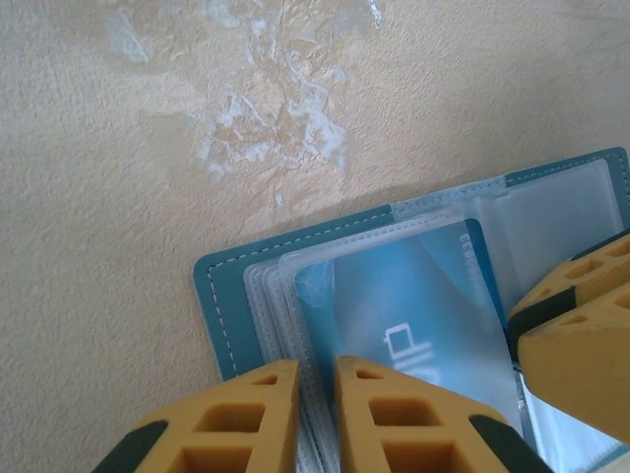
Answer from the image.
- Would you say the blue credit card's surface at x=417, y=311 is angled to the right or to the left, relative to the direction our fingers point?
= Right.
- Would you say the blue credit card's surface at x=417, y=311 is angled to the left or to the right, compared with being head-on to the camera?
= Right.
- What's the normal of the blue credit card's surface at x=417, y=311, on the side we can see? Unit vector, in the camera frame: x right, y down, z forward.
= x=0.32, y=-0.05, z=-0.94
